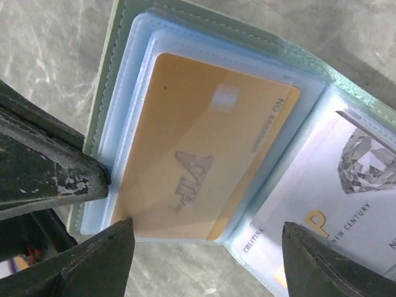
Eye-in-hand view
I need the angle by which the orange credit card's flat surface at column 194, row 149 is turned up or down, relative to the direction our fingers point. 8° up
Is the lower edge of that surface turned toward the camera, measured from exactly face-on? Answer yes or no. no
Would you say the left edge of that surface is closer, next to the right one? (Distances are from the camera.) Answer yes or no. yes
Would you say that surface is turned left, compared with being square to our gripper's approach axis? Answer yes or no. no
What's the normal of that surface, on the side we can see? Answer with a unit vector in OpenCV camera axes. x=0.17, y=0.58, z=-0.80
